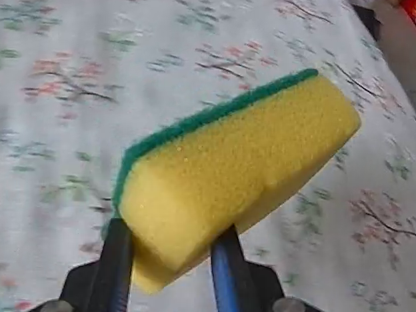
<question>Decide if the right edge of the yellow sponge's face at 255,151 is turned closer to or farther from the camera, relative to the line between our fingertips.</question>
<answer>Farther.</answer>
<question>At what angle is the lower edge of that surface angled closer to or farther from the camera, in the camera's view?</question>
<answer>31° closer.</answer>
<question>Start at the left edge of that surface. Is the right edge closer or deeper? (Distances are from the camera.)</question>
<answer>Deeper.</answer>
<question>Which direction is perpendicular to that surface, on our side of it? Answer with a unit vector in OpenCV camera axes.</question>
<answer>x=0.26, y=-0.47, z=-0.84</answer>
